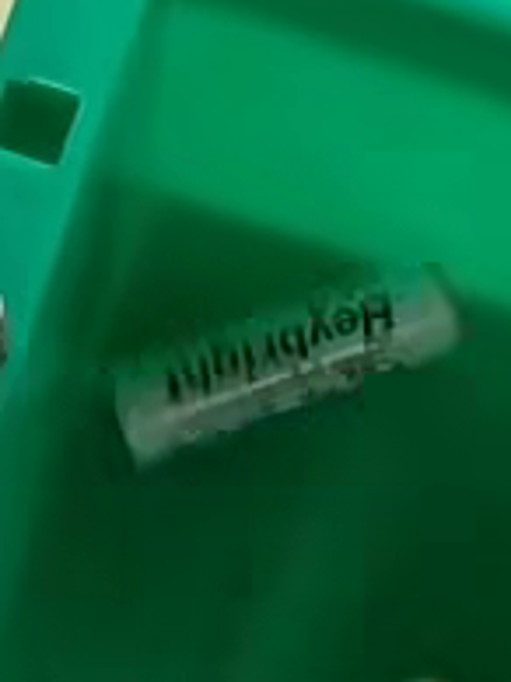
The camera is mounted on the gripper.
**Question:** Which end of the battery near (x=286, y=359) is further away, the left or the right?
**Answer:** Right

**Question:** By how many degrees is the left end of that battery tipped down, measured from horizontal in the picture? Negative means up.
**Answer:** 20

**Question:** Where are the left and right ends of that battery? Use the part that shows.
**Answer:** (x=118, y=420) and (x=451, y=298)

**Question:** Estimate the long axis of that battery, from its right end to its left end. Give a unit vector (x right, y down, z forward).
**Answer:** [-0.93, 0.34, -0.17]

